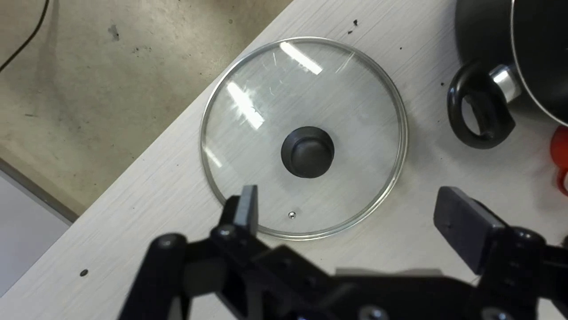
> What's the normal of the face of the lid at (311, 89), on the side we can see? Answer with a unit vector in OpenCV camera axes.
[0.05, 0.29, -0.95]
